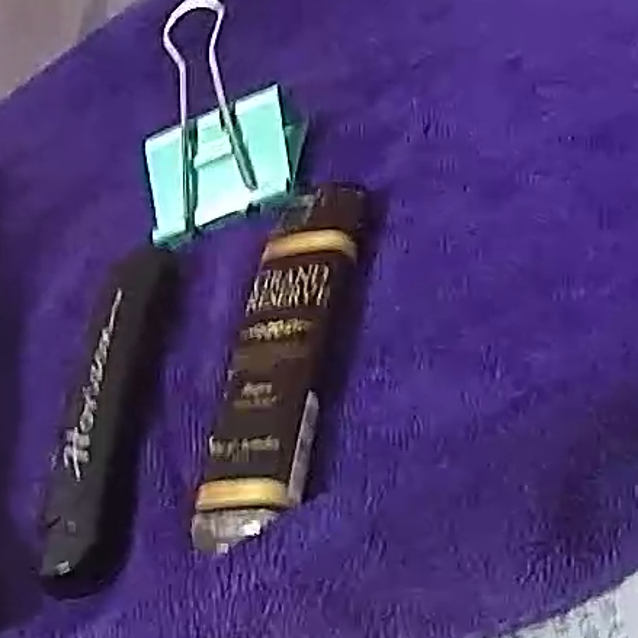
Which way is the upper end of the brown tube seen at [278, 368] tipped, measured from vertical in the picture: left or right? Right.
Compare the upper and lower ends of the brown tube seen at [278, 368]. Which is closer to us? Lower.
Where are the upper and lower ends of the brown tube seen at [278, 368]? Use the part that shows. [338, 180] and [239, 562]
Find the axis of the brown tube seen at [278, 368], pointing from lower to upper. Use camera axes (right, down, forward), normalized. (0.22, -0.78, 0.59)
